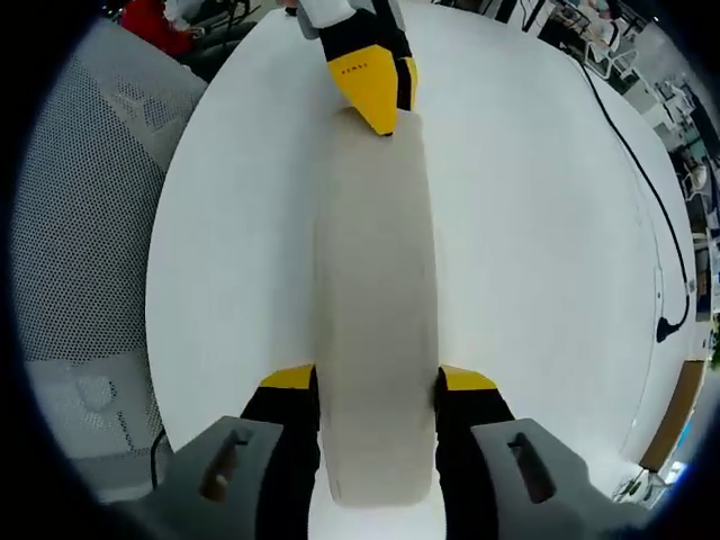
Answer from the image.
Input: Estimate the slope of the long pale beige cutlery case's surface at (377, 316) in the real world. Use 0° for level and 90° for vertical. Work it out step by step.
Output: Normal (right, down, forward): (0.01, -0.16, -0.99)
Up: (-0.03, -0.13, -0.99)
Result: 3 degrees
